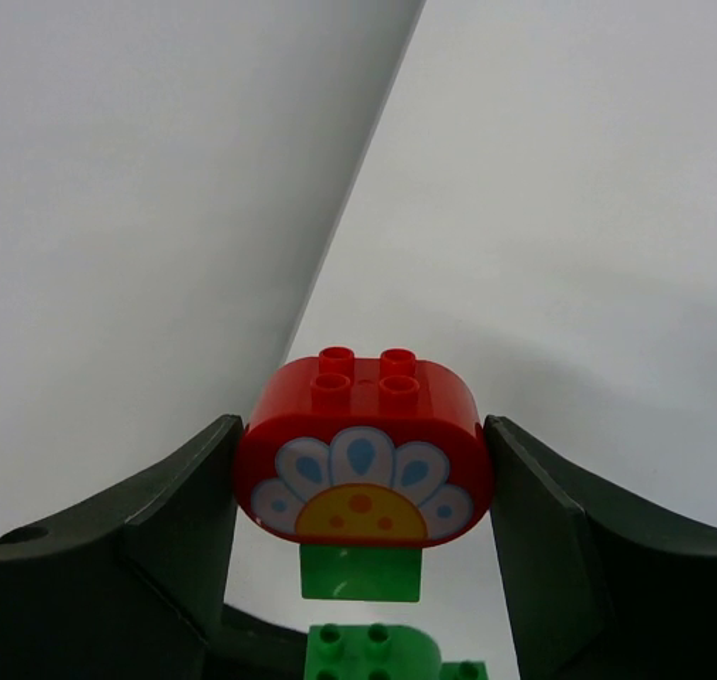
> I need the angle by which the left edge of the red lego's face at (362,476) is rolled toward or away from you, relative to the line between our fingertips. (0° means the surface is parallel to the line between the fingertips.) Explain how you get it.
Normal (right, down, forward): (-0.07, 0.35, -0.93)
Line between the fingertips: (1.00, -0.01, -0.02)
Result: 3° away from me.
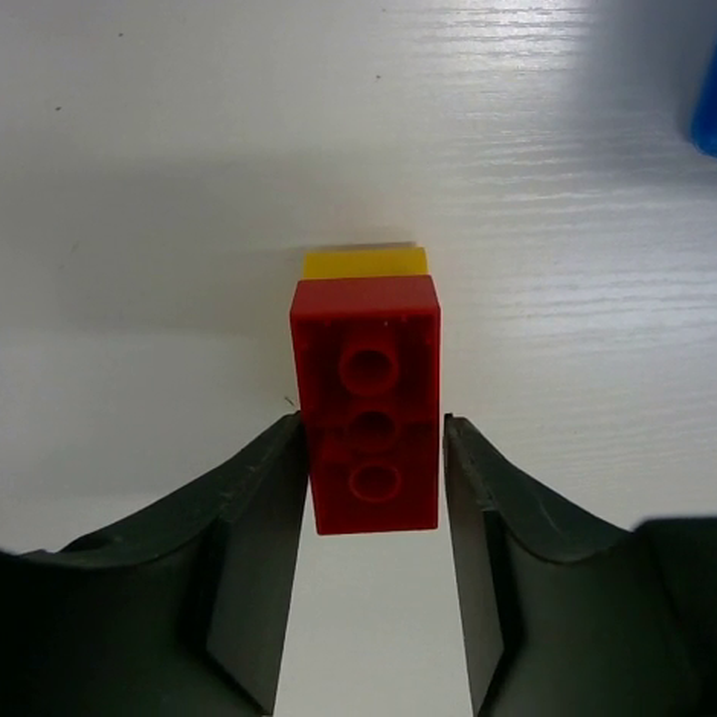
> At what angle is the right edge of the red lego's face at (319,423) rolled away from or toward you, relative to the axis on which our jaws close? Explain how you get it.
Normal (right, down, forward): (-0.03, 0.47, -0.88)
Line between the fingertips: (1.00, -0.01, -0.07)
Result: 2° away from me.
